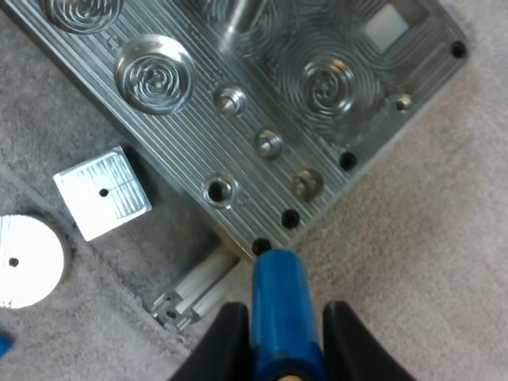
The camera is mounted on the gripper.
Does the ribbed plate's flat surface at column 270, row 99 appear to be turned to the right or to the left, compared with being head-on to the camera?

Right.

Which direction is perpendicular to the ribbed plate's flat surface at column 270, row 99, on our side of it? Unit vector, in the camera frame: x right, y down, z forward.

[0.20, -0.03, -0.98]

